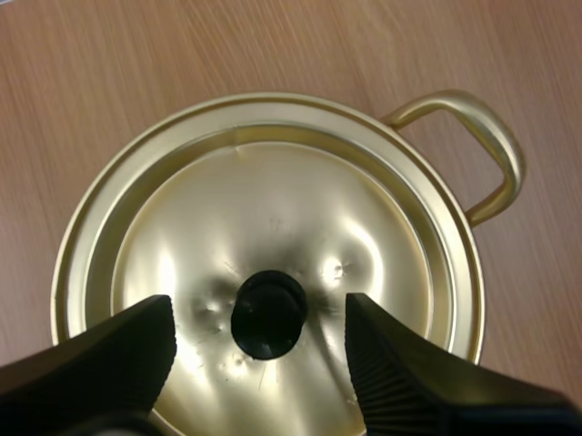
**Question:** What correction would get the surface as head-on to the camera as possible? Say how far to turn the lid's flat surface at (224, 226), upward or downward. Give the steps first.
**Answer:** Normal (right, down, forward): x=-0.03, y=-0.07, z=-1.00
Result: Turn it 3° down

